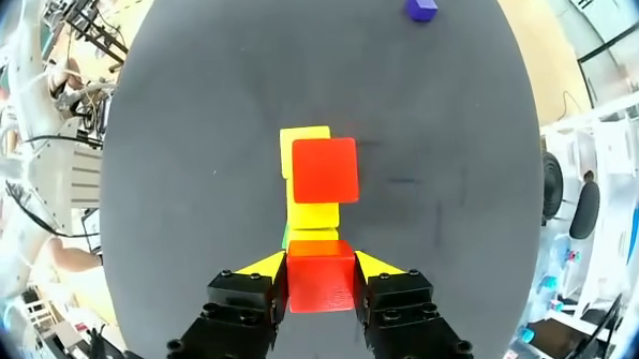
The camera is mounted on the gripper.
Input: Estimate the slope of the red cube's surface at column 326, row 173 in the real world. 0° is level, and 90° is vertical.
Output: 0°
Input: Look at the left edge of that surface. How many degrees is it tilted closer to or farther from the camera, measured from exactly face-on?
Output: Closer to the camera by 1°
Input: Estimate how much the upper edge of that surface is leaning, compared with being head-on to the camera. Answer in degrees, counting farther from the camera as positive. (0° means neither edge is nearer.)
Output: 4
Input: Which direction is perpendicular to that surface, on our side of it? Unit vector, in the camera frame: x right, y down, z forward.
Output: x=-0.01, y=-0.04, z=-1.00
